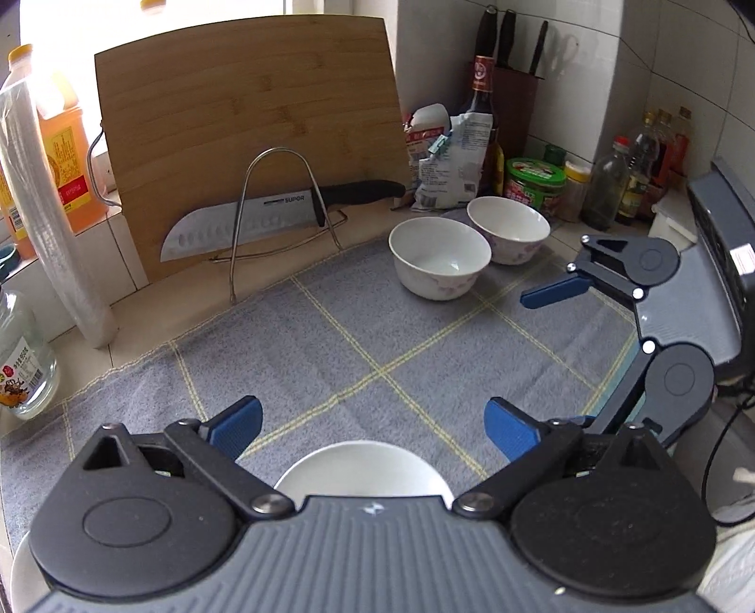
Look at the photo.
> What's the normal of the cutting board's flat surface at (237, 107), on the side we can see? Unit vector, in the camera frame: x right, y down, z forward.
x=0.61, y=0.29, z=-0.73
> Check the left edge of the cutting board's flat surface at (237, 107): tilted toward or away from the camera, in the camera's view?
toward
